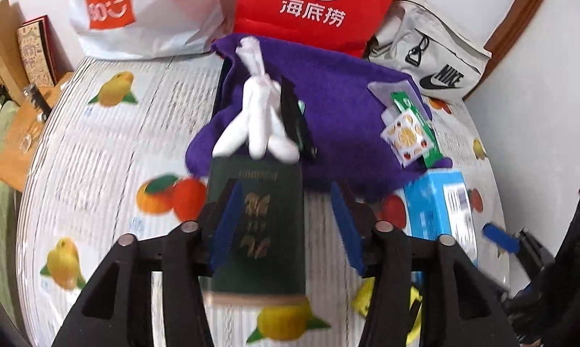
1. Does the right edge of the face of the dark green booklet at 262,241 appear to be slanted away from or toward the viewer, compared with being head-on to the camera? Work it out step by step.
Normal (right, down, forward): [0.27, -0.35, -0.90]
Result: away from the viewer
